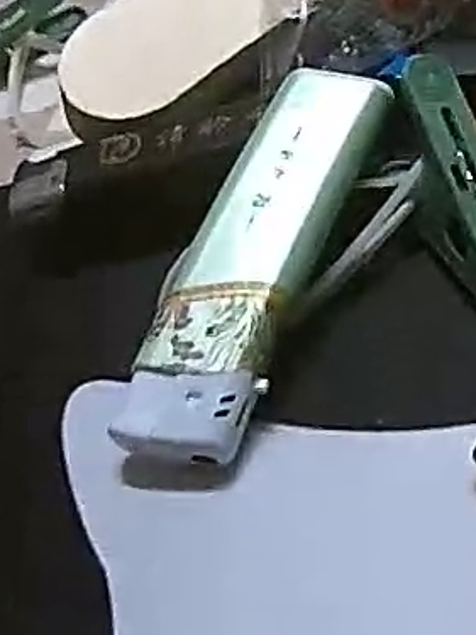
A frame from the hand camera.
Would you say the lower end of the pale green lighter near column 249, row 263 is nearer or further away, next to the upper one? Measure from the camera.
Nearer
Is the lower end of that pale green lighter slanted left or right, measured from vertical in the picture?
Left
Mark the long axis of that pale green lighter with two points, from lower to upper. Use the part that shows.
column 162, row 467 and column 352, row 66
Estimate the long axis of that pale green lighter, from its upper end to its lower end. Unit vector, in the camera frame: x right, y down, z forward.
x=-0.36, y=0.84, z=-0.40
